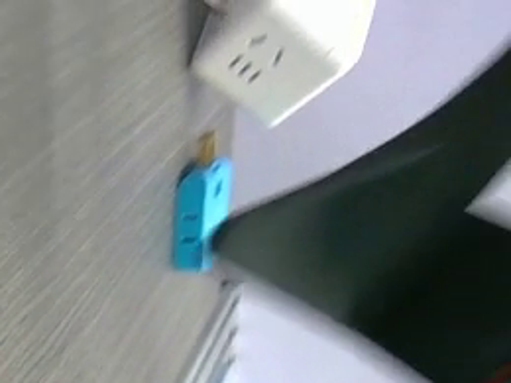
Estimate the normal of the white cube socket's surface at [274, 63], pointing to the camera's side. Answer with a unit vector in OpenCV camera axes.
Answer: [-0.19, 0.67, -0.72]
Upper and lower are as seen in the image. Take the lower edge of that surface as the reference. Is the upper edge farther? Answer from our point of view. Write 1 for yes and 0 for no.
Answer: 0
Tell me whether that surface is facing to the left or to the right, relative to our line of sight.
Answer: left
